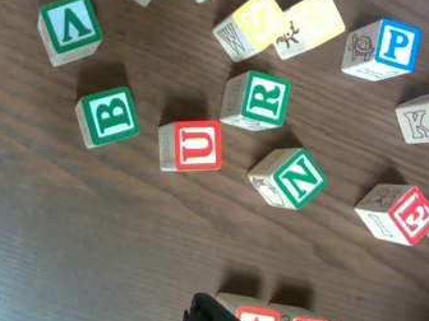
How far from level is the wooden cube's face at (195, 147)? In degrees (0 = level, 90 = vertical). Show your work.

Normal (right, down, forward): (0.40, -0.01, -0.92)
Up: (0.43, -0.02, -0.90)
Result: 2°

